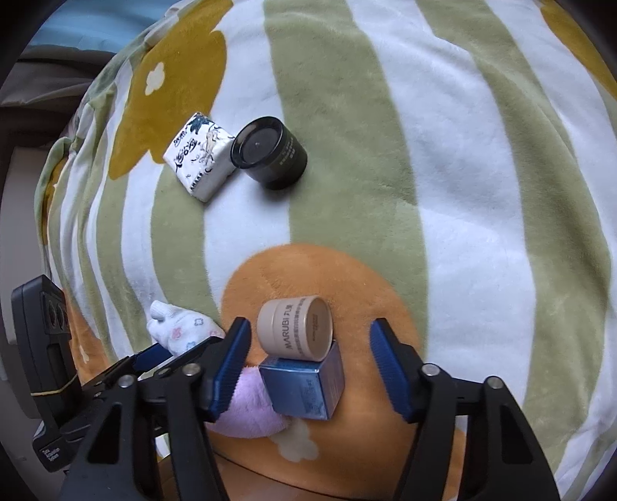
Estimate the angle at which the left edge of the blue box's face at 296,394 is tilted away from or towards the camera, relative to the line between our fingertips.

away from the camera by 18°

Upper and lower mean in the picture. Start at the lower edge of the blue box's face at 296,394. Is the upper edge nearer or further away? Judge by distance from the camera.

nearer

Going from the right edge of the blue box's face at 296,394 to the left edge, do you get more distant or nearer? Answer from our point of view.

more distant

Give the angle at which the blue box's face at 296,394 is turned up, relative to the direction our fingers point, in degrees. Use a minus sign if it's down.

3

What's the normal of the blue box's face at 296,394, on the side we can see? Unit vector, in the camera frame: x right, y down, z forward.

x=-0.31, y=0.13, z=-0.94

